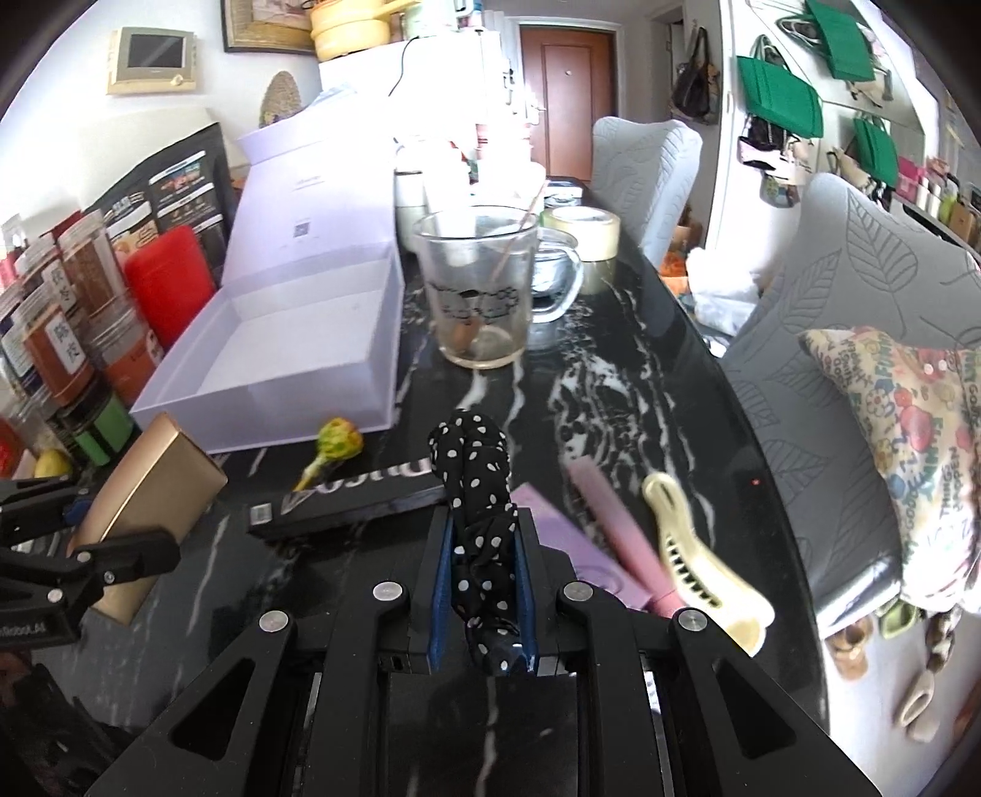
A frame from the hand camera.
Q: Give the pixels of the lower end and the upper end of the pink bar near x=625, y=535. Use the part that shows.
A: x=672, y=614 and x=574, y=457
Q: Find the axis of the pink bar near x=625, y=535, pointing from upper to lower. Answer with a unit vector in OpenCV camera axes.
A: x=0.34, y=0.60, z=-0.72
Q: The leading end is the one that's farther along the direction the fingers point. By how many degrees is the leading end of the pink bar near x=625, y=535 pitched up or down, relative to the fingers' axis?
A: 28° up
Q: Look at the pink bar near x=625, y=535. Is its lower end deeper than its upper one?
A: no
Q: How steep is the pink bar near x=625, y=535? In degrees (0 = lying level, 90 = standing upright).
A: 3°
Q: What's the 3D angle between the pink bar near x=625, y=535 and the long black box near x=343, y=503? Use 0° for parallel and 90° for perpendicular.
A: 89°
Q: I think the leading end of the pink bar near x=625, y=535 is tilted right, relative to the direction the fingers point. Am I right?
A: no
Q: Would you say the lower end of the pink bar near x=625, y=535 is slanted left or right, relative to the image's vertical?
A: right
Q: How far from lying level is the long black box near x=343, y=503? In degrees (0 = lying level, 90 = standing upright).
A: 2°
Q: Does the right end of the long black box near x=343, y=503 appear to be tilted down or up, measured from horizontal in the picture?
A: up
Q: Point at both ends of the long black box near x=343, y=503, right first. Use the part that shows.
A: x=439, y=474 and x=248, y=530
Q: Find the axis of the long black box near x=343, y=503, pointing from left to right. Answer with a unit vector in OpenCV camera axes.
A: x=0.94, y=-0.28, z=0.18
